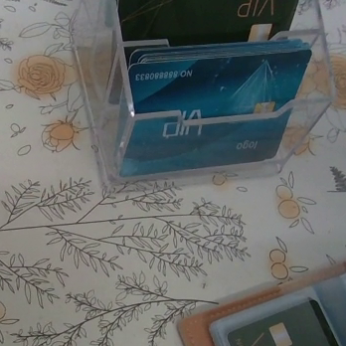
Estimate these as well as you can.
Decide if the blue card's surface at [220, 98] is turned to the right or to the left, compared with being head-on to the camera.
To the right.
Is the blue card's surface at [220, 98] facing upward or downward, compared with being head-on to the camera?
Downward.
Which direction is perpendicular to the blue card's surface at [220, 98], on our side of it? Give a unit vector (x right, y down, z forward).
x=0.49, y=0.35, z=-0.80
